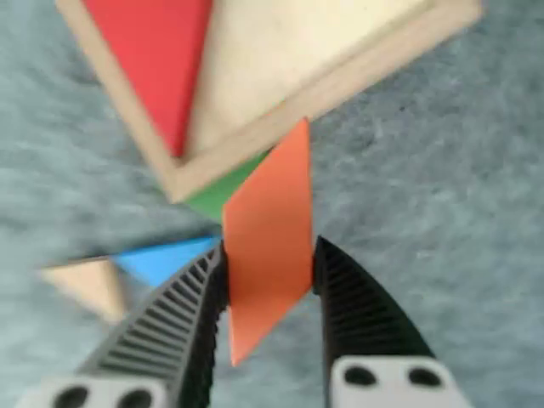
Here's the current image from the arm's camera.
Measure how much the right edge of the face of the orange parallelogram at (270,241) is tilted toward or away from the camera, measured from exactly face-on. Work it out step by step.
Normal (right, down, forward): x=-0.10, y=0.14, z=-0.99
Result: toward by 6 degrees
